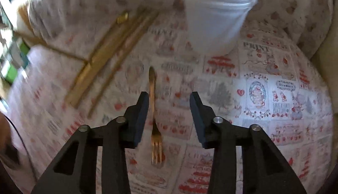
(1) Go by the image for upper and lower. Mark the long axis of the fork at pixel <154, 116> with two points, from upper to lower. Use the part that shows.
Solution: <151, 67> and <159, 164>
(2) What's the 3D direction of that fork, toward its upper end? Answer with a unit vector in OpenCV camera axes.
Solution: (-0.12, -0.92, 0.36)
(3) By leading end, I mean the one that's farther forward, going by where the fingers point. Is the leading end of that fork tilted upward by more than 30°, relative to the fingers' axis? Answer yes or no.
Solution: Yes
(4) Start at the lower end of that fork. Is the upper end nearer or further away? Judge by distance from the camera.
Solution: Further away
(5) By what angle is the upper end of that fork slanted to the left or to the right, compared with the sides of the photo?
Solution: 5° left
